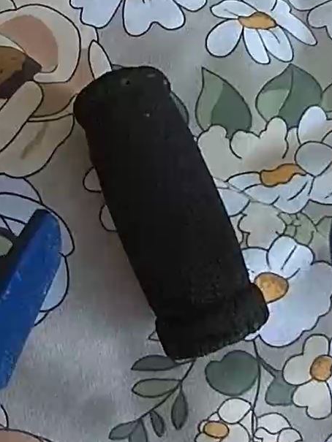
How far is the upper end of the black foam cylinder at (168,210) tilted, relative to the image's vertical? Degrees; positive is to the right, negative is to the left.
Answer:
-20
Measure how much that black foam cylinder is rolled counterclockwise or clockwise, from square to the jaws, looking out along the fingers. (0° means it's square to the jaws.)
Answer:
24 deg CCW
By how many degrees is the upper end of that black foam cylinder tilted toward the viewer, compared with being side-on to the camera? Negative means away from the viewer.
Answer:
-5
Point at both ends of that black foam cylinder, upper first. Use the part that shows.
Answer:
(118,68) and (222,348)
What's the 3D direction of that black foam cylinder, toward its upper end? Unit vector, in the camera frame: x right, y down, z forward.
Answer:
x=-0.34, y=-0.94, z=0.06
